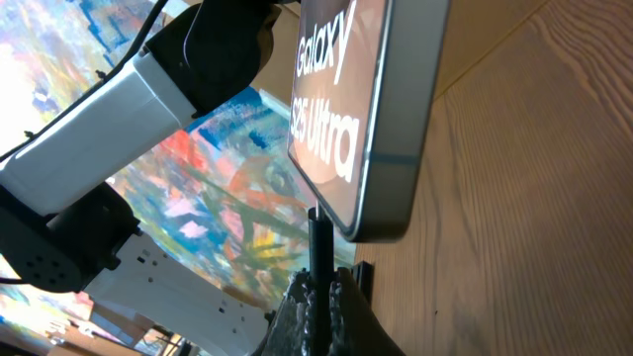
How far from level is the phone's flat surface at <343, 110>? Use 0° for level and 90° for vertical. 27°
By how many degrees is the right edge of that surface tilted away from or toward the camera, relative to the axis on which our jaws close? 76° toward
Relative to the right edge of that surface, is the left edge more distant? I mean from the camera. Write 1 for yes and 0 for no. 1
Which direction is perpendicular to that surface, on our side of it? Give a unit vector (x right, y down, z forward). (-0.97, -0.07, -0.24)
